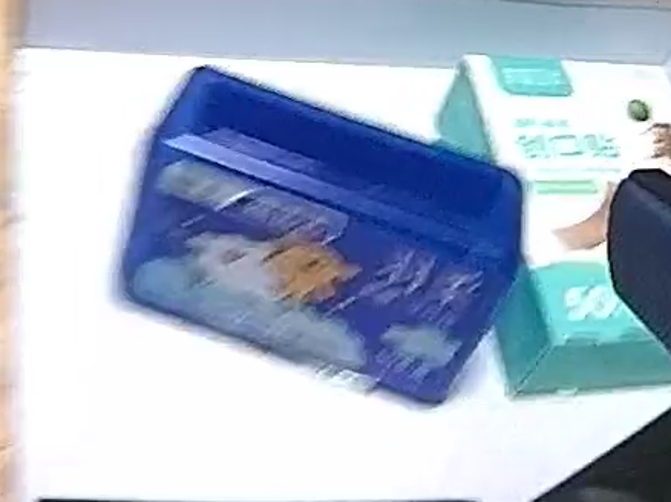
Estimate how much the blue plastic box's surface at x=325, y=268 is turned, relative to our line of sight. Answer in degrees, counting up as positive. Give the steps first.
Normal (right, down, forward): (-0.18, 0.66, -0.73)
Result: -43
